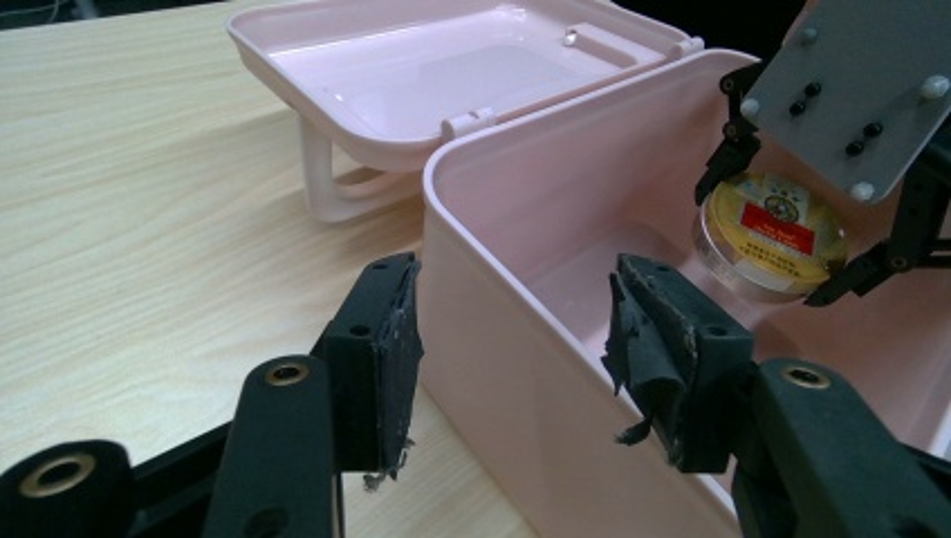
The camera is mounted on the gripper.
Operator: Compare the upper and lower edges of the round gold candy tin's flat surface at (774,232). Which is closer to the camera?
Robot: the lower edge
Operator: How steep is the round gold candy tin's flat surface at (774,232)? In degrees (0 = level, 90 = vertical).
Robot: 7°
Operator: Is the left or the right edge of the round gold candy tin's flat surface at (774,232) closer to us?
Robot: the left edge
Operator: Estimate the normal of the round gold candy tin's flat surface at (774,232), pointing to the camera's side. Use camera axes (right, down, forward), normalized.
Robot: (0.11, -0.54, -0.84)
